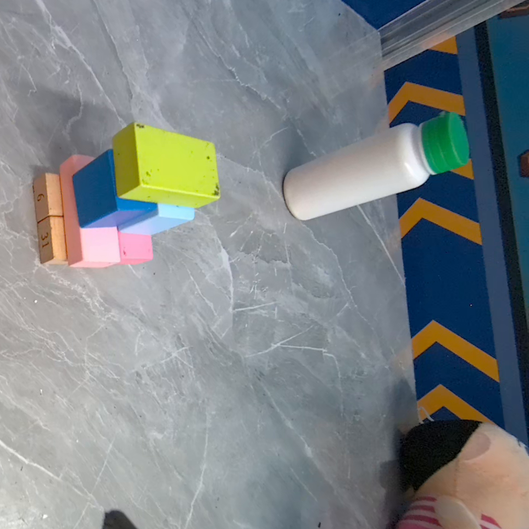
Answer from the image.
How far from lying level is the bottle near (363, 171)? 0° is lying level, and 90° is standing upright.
86°.

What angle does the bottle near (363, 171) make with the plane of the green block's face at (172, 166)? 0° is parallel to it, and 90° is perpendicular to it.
87°.

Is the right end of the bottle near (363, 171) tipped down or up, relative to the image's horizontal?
Up.

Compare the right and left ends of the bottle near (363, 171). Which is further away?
The left end.

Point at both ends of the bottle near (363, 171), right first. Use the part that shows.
(465, 131) and (285, 201)

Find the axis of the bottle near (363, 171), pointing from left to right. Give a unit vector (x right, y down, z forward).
x=0.88, y=-0.23, z=-0.42

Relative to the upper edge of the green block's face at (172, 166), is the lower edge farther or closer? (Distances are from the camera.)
Closer.

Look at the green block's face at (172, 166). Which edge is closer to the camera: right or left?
The left edge.

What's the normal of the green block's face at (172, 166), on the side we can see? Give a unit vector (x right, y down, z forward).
x=0.87, y=-0.19, z=-0.45

